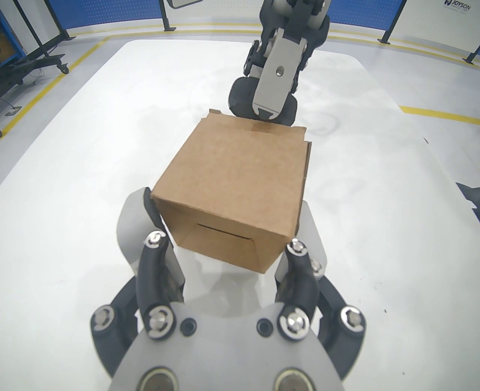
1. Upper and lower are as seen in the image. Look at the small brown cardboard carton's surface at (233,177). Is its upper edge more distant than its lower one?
yes
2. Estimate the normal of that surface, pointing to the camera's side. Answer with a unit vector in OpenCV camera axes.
x=0.08, y=-0.61, z=-0.79
